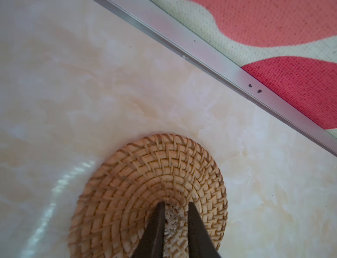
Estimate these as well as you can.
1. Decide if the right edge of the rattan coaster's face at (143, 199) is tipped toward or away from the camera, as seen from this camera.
away from the camera
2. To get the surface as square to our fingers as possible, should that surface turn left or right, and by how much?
turn it left by 25 degrees
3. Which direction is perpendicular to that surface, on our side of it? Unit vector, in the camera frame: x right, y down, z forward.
x=0.32, y=-0.03, z=-0.95
